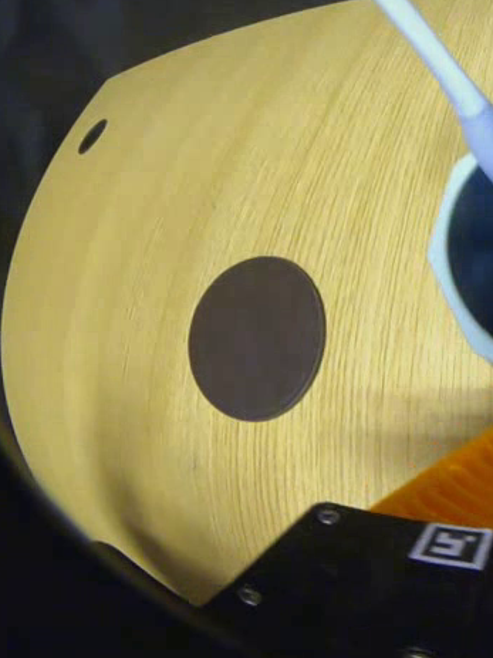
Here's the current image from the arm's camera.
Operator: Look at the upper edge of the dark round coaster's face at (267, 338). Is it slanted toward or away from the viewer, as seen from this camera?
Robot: Away from the viewer.
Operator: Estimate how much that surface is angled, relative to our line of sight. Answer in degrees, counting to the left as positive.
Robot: 37
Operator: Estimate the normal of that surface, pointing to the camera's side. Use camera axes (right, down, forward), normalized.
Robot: (-0.63, -0.24, -0.74)
